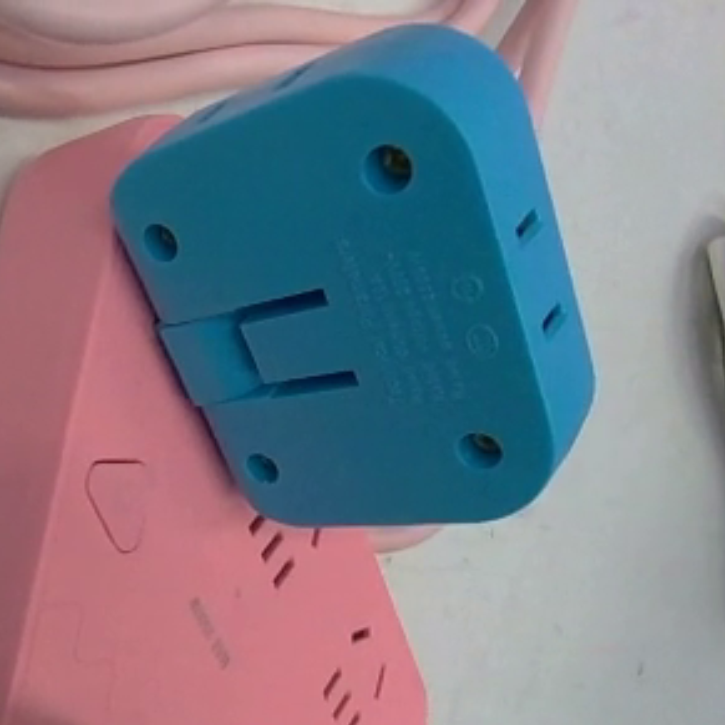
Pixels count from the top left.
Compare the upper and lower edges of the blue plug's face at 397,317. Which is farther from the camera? lower
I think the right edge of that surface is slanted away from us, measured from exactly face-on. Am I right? nope
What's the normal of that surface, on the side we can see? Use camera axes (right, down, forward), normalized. (-0.37, 0.52, -0.77)
